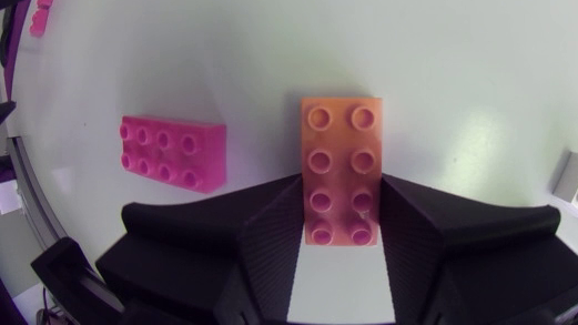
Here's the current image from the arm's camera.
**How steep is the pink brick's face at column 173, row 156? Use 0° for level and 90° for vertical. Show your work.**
Normal (right, down, forward): (-0.21, 0.24, -0.95)
Up: (-0.23, 0.23, -0.95)
Result: 2 deg.

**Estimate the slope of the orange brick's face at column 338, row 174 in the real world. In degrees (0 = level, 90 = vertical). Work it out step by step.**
Normal (right, down, forward): (-0.26, 0.20, -0.95)
Up: (-0.23, 0.23, -0.95)
Result: 2 deg.

